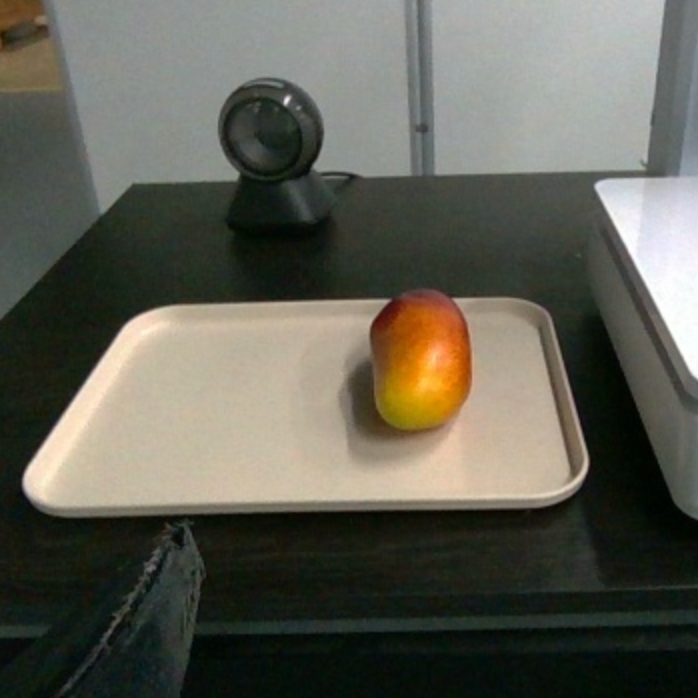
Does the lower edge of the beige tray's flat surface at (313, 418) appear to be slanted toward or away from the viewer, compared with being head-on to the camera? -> toward
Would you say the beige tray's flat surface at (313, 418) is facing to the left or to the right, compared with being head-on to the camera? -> left
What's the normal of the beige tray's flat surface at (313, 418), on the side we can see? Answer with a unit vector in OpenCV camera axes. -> x=-0.10, y=-0.85, z=-0.51
